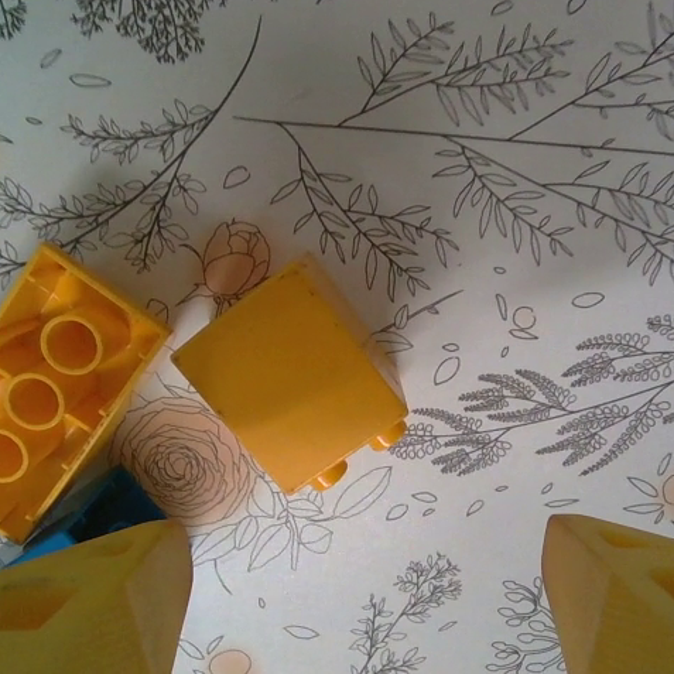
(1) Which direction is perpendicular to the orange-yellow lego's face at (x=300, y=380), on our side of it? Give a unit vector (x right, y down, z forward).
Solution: x=-0.04, y=0.23, z=-0.97
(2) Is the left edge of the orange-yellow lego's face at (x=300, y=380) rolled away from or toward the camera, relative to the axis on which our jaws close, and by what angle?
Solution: 0 degrees
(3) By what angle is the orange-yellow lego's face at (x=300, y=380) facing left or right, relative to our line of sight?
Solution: 6 degrees left
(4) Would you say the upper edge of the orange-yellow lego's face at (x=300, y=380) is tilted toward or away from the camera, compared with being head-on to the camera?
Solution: toward
